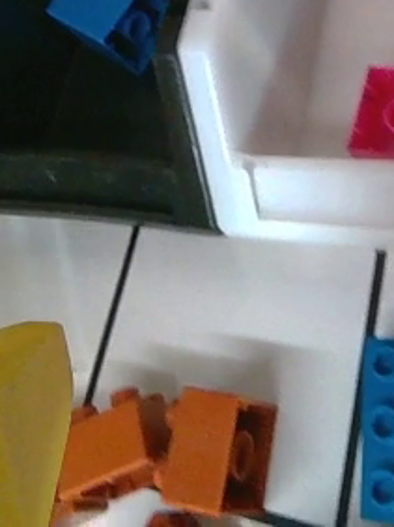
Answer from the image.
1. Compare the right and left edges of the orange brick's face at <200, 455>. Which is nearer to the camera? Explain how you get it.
Normal (right, down, forward): (-0.45, -0.26, -0.85)
Result: right
